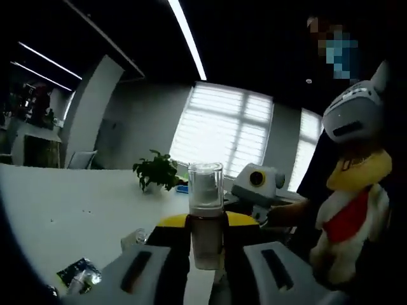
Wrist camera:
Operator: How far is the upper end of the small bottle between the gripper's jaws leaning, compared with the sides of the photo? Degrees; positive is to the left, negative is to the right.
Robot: 0
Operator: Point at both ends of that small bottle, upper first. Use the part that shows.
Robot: x=206, y=163 and x=207, y=269
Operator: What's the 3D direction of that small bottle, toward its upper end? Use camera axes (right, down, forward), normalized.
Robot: x=-0.01, y=-1.00, z=0.04
